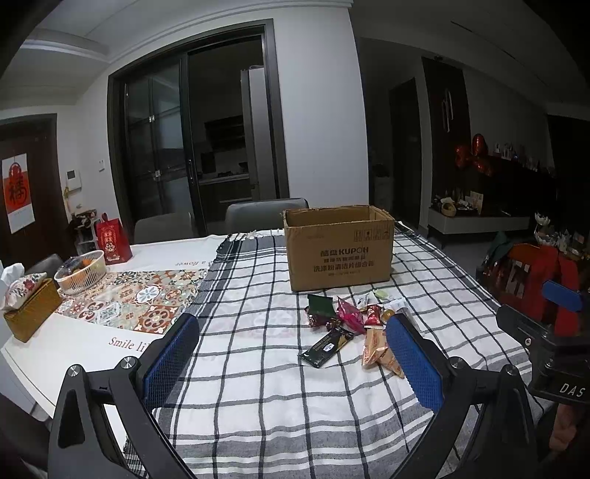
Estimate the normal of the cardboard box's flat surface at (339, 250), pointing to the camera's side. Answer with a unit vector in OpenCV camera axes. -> x=0.05, y=0.38, z=-0.93
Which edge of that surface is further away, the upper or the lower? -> lower
